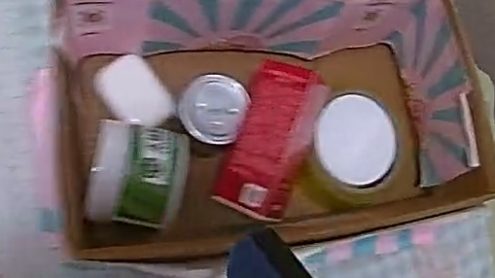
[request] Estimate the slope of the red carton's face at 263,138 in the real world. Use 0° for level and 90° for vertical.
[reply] 40 degrees
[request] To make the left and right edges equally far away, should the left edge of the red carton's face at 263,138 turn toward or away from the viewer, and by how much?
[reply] turn it 17 degrees toward the viewer
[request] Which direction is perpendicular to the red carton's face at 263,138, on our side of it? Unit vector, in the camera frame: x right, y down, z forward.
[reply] [-0.32, -0.17, -0.93]
